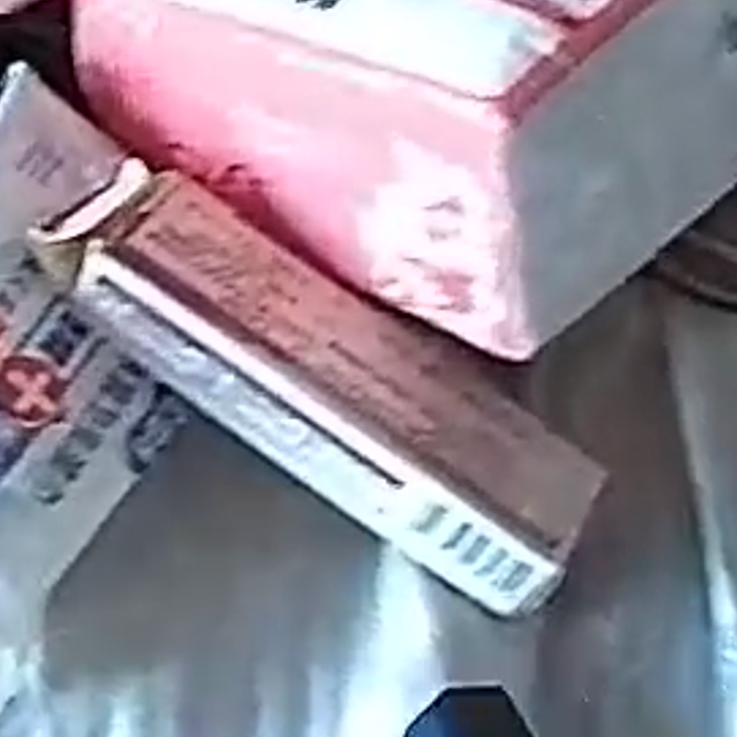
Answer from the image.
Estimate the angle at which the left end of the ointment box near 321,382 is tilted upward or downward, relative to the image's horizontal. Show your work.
Ends: left 70,199; right 570,568
Result: 36° up
